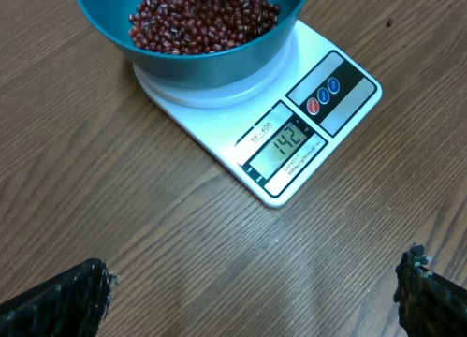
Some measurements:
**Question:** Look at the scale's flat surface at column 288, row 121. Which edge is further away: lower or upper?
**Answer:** upper

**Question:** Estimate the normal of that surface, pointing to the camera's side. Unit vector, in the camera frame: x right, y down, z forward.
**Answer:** (-0.01, -0.25, -0.97)

